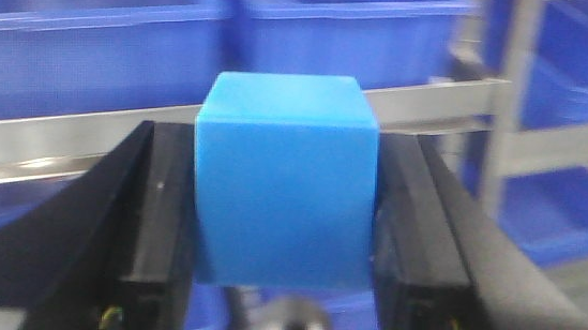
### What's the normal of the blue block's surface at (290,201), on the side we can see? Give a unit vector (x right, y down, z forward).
(0.02, 0.52, -0.85)

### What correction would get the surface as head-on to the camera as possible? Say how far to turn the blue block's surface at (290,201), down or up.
turn it up by 35°

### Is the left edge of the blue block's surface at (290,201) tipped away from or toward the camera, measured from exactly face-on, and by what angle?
toward by 1°

